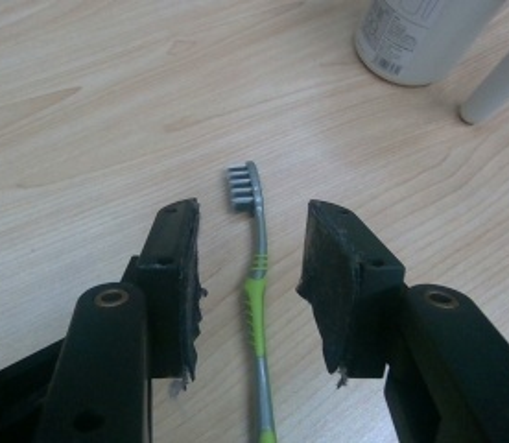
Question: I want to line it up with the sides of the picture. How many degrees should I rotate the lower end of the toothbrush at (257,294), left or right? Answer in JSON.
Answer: {"turn": "left", "degrees": 3}

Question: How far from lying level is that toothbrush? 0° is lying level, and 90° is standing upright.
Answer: 2 deg.

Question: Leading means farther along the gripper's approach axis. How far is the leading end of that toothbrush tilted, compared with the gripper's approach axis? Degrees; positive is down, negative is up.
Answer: -47

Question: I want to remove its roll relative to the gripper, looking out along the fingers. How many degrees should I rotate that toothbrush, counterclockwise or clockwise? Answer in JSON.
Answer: {"turn": "none", "degrees": 0}

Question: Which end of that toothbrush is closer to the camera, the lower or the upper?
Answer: Lower.

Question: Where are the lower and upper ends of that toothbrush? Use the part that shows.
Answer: (264,442) and (251,162)

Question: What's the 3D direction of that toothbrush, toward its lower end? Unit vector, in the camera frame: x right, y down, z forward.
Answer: (0.04, 0.90, -0.43)

